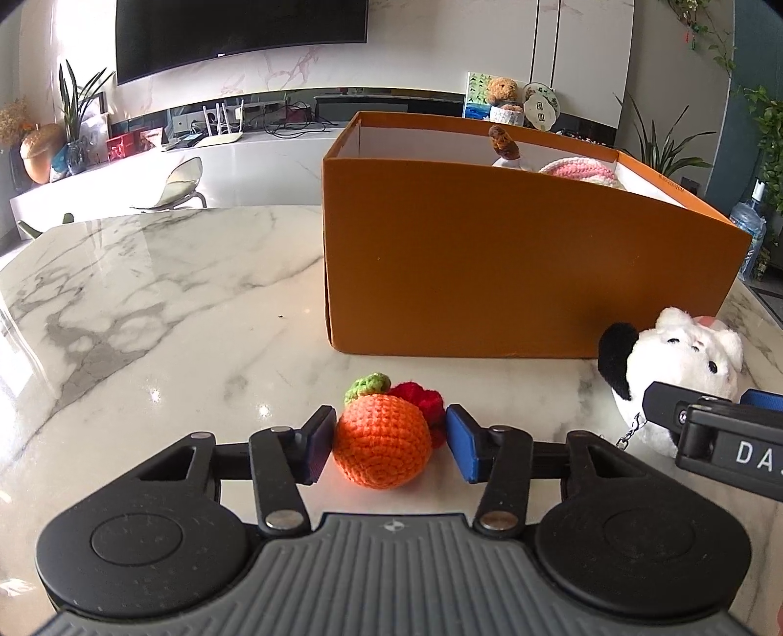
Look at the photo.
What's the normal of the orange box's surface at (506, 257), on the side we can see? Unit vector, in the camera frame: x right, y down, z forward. [0.00, 0.63, -0.78]
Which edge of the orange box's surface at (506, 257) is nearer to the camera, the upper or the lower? Upper.
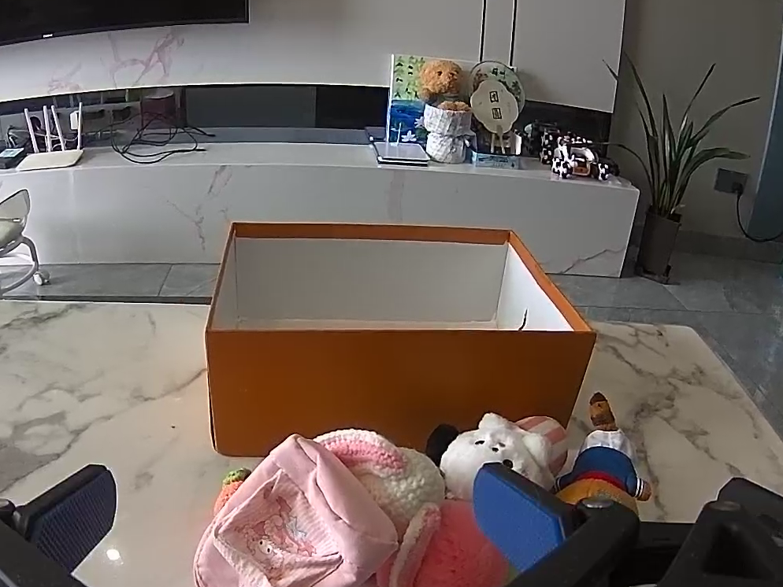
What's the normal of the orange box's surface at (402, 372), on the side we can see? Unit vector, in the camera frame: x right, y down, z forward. [0.14, 0.46, -0.87]
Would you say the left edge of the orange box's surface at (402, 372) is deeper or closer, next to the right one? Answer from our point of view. Closer.
